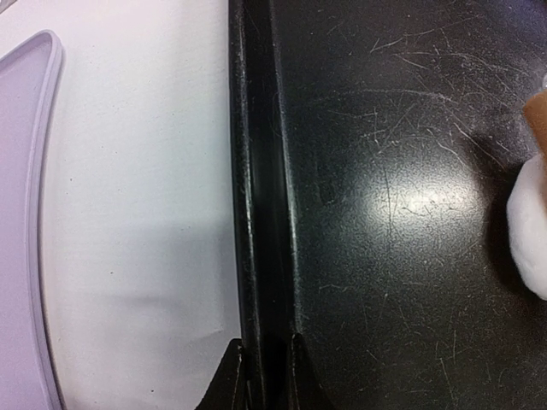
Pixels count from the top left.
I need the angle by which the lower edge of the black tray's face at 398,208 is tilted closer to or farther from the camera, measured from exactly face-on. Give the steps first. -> Normal (right, down, forward): [-0.15, -0.11, -0.98]
Result: Closer by 6 degrees.
